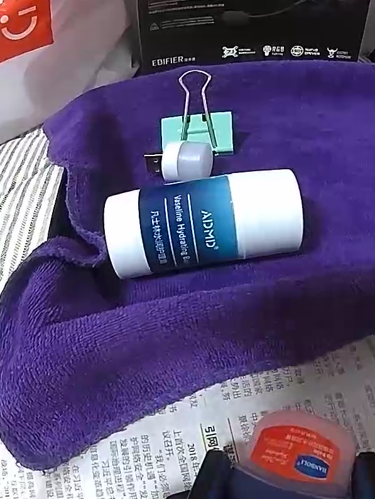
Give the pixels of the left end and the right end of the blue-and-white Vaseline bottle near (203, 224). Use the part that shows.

(106, 247) and (302, 208)

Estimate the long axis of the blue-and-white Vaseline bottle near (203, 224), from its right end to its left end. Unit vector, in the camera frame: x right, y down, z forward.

(-0.98, 0.20, 0.04)

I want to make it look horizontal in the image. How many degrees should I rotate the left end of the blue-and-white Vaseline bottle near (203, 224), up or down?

Turn it 11° up

